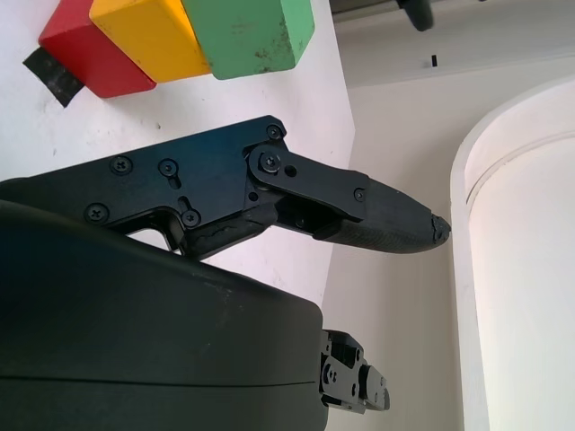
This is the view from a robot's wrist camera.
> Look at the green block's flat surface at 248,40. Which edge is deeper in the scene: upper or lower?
the lower edge
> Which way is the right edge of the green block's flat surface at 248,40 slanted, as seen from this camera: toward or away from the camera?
toward the camera
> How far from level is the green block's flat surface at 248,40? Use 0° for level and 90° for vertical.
83 degrees
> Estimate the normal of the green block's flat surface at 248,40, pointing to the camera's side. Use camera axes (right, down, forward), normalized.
(-0.09, 0.85, -0.52)
